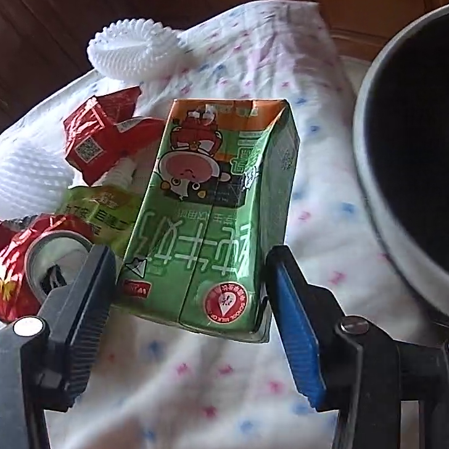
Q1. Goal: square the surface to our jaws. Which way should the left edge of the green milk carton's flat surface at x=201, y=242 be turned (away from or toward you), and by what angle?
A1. Turn it 14 degrees toward me.

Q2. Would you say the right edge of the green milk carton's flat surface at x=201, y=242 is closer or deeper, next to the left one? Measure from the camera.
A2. Closer.

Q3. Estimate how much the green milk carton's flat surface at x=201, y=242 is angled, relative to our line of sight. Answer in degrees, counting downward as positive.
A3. -24

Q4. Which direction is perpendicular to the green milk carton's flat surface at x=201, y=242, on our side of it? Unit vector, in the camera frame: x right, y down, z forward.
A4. [-0.16, -0.44, -0.88]

